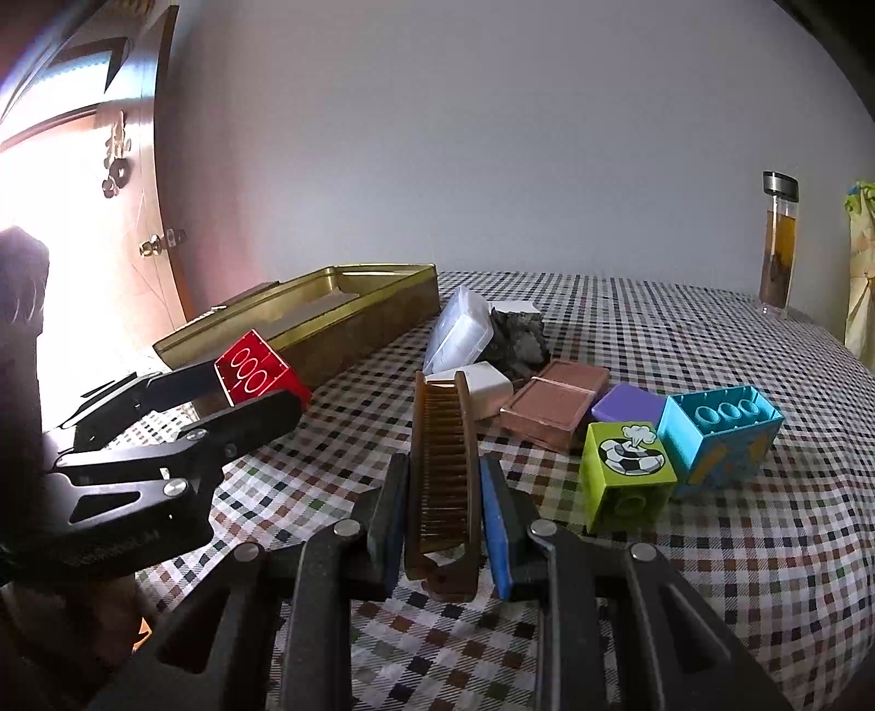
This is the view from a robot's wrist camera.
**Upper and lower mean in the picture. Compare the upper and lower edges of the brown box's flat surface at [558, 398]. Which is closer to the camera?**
Lower.

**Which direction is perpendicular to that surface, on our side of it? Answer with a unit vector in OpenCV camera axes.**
[-0.13, -0.90, -0.41]

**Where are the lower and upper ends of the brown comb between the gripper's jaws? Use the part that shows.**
[443, 601] and [444, 372]

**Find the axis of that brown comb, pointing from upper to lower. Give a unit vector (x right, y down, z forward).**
[-0.02, 0.67, -0.74]

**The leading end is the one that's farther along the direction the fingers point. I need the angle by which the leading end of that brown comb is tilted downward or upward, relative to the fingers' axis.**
31 degrees up.

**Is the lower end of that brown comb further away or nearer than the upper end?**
Nearer.

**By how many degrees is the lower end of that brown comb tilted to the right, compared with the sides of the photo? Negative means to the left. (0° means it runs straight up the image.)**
0

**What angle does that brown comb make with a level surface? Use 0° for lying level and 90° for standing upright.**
16 degrees.

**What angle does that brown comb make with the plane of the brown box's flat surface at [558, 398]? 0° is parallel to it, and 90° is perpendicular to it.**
17 degrees.

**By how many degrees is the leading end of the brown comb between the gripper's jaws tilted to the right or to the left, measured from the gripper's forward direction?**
1 degree right.

